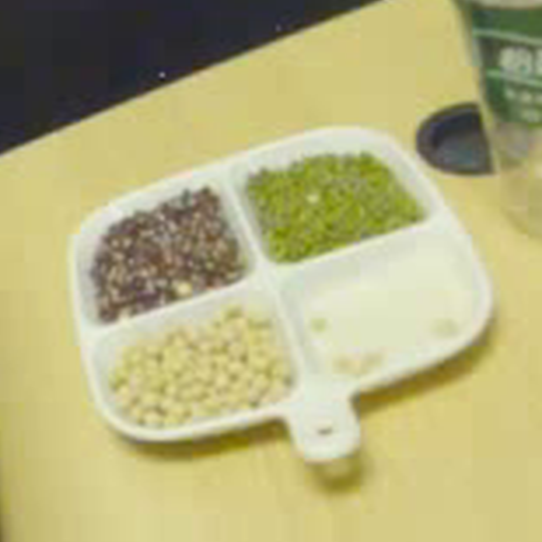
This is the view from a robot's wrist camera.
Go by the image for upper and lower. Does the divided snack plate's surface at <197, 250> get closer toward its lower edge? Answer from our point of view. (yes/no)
yes
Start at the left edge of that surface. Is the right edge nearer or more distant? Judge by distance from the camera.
nearer
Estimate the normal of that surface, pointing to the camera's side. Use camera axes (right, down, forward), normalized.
[-0.24, -0.72, -0.65]
